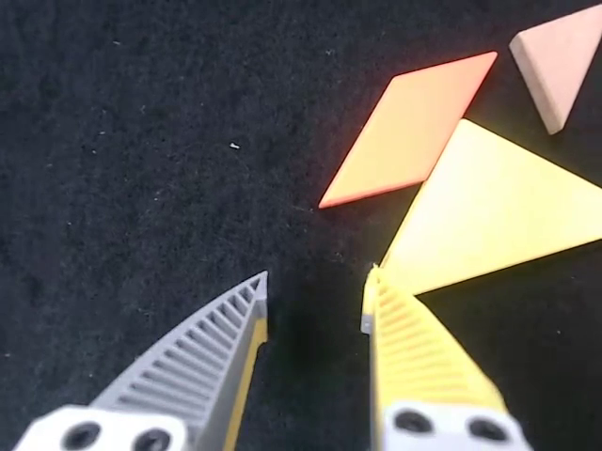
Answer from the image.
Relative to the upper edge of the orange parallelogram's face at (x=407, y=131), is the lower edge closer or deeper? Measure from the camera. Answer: closer
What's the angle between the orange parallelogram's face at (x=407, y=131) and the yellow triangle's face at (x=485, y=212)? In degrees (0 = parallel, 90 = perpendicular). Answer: 1 deg
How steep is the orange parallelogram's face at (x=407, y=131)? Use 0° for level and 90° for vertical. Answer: 1 deg
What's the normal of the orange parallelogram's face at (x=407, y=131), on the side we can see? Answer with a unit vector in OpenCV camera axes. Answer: x=0.00, y=-0.10, z=-0.99
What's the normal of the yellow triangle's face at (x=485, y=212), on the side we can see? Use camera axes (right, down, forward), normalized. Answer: x=-0.01, y=-0.09, z=-1.00
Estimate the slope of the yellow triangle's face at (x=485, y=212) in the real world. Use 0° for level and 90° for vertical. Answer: 1 deg
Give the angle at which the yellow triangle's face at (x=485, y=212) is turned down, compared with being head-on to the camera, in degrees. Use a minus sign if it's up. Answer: -7
